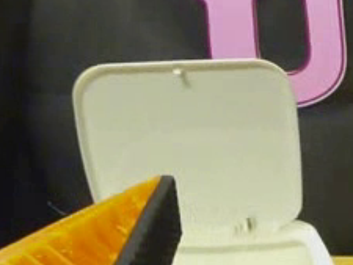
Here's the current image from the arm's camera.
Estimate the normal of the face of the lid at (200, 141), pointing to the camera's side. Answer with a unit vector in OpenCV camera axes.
(-0.18, 0.35, -0.92)
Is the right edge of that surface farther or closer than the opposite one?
closer
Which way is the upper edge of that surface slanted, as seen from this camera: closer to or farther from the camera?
closer
